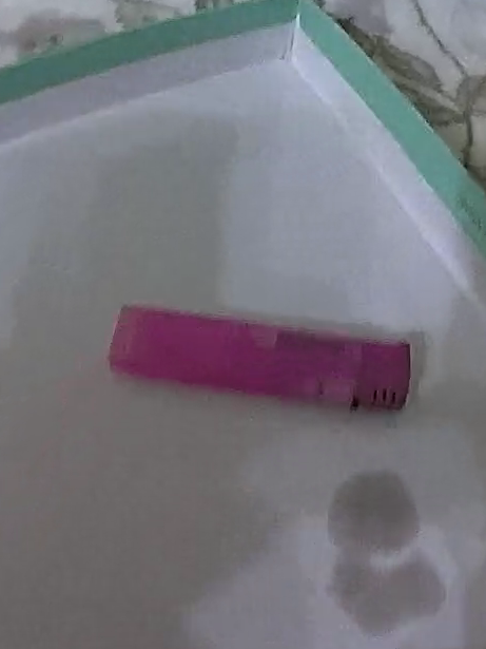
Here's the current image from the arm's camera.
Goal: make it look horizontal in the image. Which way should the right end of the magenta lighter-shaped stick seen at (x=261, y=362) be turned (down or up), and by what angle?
turn it up by 9°

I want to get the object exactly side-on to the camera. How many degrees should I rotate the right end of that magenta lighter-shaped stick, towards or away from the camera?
0°

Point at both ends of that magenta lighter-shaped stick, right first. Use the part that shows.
(x=411, y=384) and (x=111, y=337)

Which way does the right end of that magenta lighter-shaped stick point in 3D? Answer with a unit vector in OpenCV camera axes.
(0.99, 0.16, -0.04)

